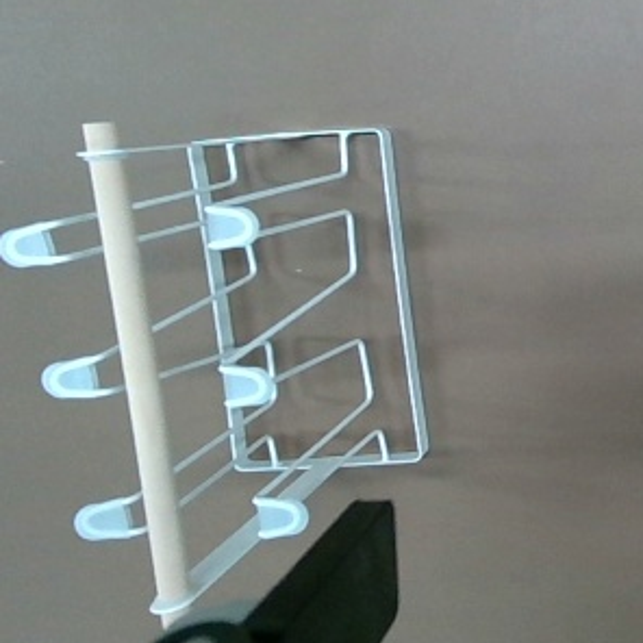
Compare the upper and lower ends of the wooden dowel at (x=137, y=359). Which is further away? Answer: Lower
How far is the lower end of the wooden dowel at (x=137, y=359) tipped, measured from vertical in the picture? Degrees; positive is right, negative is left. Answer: 9
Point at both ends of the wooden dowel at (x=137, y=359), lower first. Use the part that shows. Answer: (x=177, y=601) and (x=99, y=124)
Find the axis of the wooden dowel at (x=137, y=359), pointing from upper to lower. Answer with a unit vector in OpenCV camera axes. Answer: x=0.14, y=0.96, z=0.23
